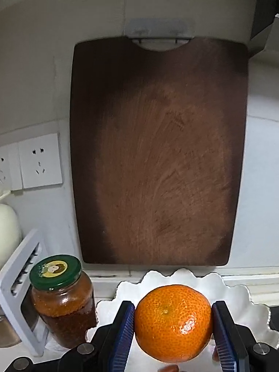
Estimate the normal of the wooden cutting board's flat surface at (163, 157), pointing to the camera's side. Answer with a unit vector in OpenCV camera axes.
(-0.10, 0.22, -0.97)
